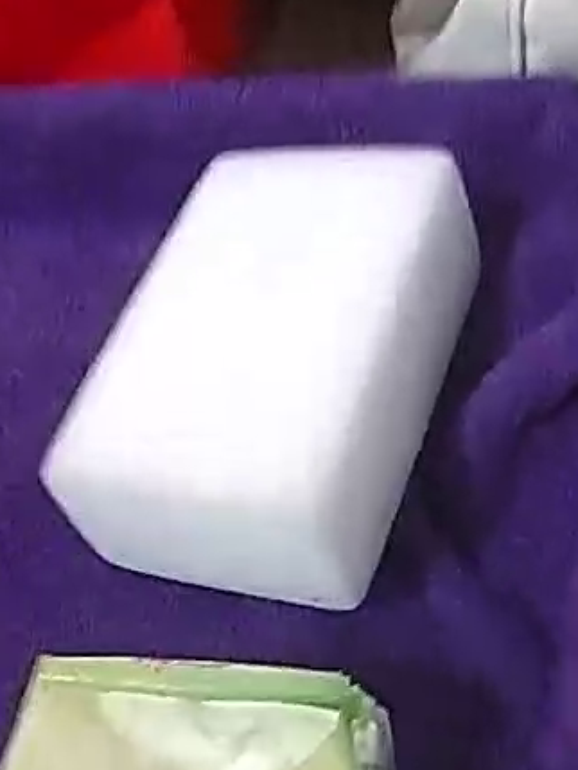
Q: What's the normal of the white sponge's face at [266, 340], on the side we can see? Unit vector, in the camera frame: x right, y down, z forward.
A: x=-0.30, y=-0.61, z=-0.73
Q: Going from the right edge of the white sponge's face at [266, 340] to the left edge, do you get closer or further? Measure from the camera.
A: Further.
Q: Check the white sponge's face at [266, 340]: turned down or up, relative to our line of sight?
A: Up.
